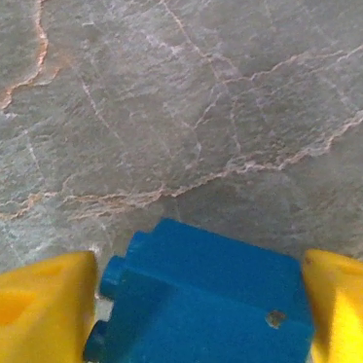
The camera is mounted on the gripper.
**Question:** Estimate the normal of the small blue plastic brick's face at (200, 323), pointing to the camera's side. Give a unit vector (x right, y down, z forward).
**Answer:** x=-0.14, y=0.09, z=-0.99

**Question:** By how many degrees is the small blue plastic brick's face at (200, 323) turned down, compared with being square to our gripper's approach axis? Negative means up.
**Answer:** -29

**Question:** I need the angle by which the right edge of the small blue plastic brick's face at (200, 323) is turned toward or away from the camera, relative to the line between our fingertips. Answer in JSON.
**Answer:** {"direction": "toward", "degrees": 5}

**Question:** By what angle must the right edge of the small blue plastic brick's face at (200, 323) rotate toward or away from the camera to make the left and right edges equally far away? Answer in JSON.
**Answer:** {"turn": "away", "degrees": 6}

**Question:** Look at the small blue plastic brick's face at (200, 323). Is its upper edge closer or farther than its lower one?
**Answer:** closer

